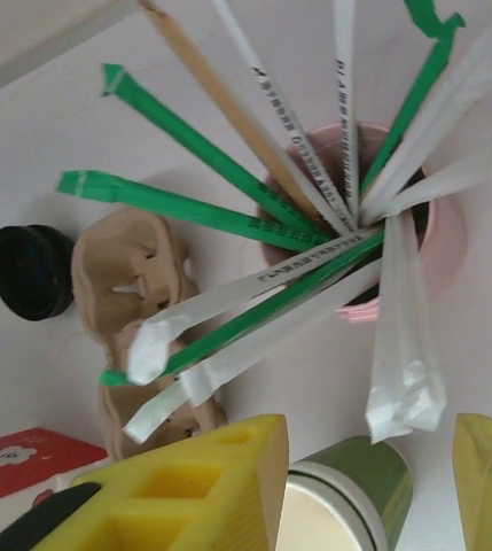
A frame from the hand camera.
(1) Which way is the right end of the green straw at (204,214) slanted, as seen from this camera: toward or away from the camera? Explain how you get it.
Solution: Ends: right (324,248); left (60,174)
Axis, left to right (right, down, forward): (0.92, 0.21, 0.34)
Result: Away.
